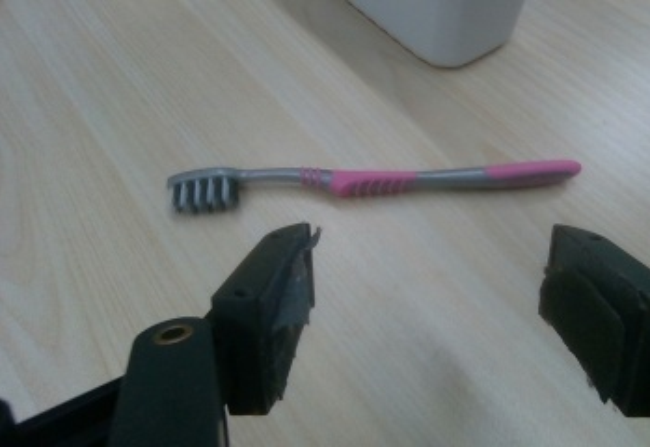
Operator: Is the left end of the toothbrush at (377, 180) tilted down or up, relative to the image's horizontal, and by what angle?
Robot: Down by 1 degree
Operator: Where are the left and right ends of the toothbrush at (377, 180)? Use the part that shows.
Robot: (168, 183) and (580, 177)
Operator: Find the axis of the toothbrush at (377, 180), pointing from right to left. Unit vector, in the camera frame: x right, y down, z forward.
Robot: (-1.00, 0.02, 0.09)
